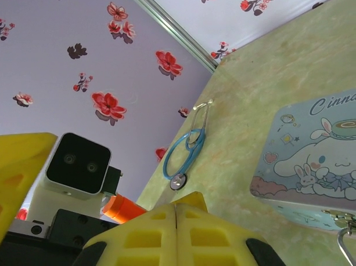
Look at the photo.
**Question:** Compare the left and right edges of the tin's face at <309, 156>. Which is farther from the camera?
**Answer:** left

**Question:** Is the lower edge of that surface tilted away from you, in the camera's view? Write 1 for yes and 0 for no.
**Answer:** 0

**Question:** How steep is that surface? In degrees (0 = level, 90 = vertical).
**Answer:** 1 deg

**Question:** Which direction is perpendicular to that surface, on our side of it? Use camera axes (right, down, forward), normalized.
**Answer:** [-0.74, -0.56, -0.37]

